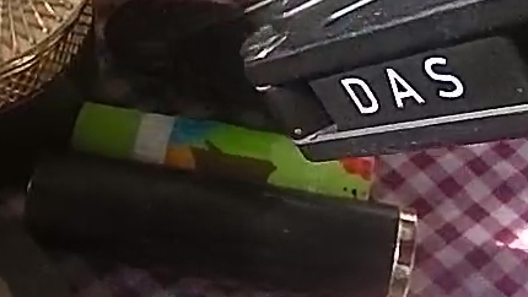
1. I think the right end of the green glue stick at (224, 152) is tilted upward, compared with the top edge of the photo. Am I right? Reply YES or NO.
NO
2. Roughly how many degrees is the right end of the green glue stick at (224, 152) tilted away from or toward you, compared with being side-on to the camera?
toward me by 7°
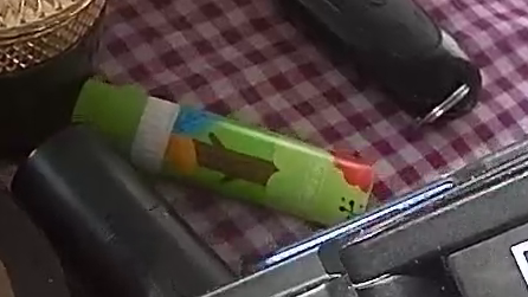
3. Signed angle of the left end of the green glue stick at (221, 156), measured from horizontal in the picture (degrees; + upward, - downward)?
19
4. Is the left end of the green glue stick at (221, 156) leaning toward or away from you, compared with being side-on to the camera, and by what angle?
toward me by 1°
